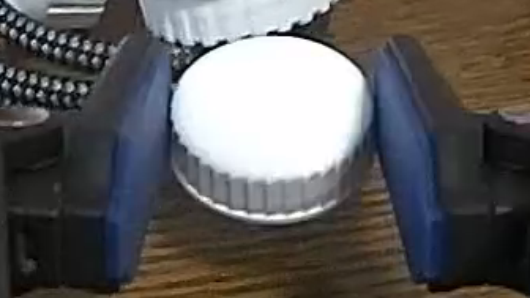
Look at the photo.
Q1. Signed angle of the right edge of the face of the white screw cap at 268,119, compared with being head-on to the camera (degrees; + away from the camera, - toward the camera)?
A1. -4

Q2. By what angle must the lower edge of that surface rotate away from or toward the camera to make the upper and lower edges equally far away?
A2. Turn it away from the camera by 44 degrees.

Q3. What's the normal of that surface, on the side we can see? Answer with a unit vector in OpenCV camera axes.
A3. x=-0.05, y=-0.67, z=-0.74

